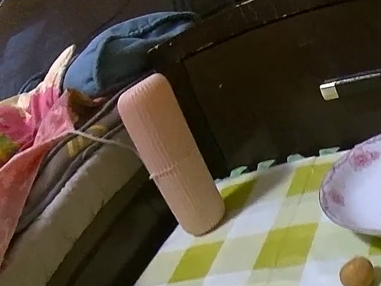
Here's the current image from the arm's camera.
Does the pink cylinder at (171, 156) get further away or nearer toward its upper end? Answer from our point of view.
nearer
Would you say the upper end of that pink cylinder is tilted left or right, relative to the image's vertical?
left
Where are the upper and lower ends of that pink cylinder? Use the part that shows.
(137, 82) and (211, 229)
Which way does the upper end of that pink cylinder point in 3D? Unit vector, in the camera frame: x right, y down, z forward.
x=-0.45, y=-0.85, z=-0.26
